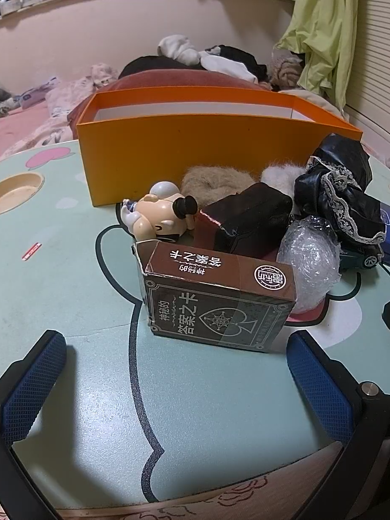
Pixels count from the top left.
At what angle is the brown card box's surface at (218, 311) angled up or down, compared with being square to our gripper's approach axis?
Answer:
26° down
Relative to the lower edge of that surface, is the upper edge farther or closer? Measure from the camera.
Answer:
Closer
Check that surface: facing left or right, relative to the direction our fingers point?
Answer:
Left
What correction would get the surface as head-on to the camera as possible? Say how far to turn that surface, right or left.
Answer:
Turn it 8° right
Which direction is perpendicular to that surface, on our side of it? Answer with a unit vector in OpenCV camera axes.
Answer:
(-0.14, 0.65, -0.75)
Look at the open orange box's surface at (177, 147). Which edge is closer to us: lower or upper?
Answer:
Upper
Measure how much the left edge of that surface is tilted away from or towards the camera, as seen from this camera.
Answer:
6° towards
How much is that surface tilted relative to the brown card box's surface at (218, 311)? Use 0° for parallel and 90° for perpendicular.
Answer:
18°
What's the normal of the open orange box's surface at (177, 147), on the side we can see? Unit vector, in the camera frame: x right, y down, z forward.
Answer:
(0.15, 0.72, -0.68)
